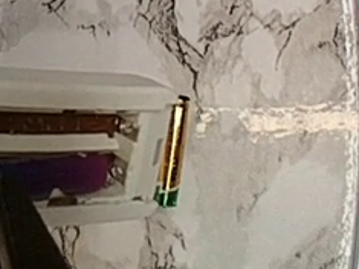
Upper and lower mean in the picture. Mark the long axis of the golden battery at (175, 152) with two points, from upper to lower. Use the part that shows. (182, 96) and (166, 207)
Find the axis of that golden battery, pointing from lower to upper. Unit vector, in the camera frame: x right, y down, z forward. [0.10, -0.99, 0.03]
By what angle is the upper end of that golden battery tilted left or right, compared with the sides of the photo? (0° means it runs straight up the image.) 8° right
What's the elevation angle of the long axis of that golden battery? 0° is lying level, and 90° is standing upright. 1°
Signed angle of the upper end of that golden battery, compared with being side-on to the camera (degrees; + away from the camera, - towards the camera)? 0
